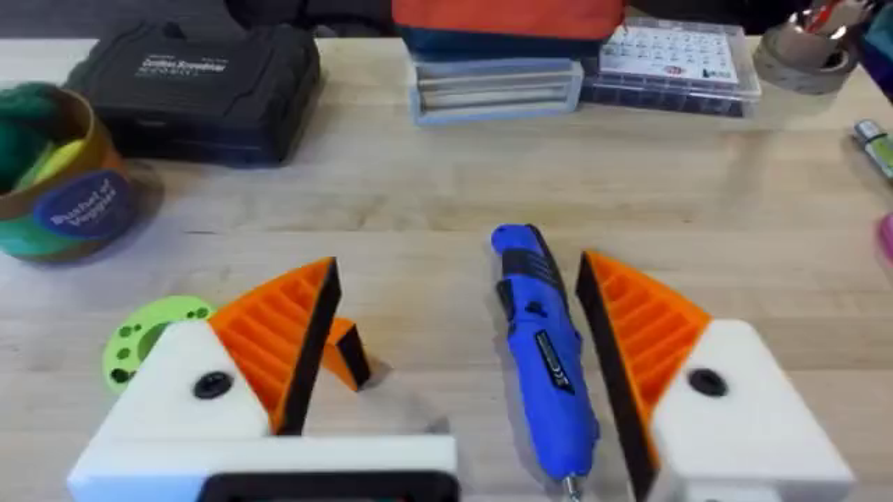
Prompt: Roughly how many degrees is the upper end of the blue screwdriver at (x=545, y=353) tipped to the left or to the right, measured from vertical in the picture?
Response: to the left by 11°

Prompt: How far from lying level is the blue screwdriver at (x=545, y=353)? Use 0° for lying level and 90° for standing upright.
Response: 2°

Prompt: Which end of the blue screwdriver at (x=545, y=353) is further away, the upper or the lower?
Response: the upper end

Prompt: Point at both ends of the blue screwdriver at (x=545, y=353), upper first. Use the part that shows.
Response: (x=519, y=221) and (x=574, y=501)

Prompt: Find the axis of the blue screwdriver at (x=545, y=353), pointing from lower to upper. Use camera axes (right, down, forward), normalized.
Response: (-0.07, -0.81, 0.58)

